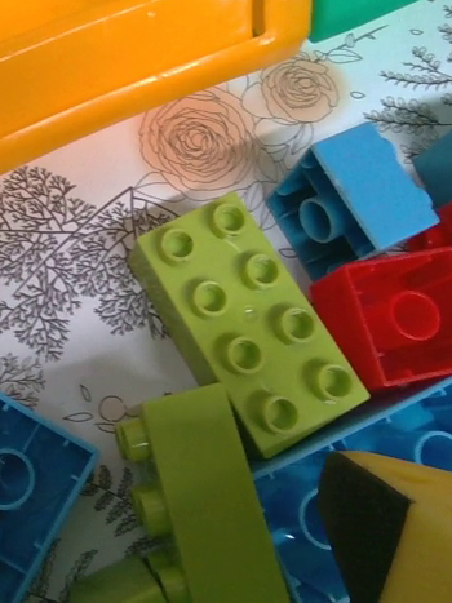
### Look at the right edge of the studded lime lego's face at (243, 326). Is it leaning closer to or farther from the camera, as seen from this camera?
Farther from the camera

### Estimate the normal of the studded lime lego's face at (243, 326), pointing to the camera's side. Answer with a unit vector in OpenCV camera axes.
x=0.26, y=-0.25, z=-0.93

